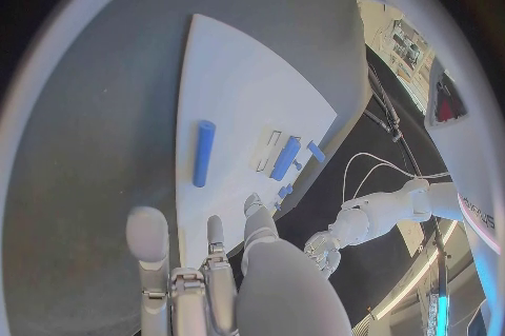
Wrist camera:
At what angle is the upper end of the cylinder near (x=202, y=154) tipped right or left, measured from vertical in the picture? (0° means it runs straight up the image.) right by 7°
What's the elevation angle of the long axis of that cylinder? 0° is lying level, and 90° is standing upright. 2°
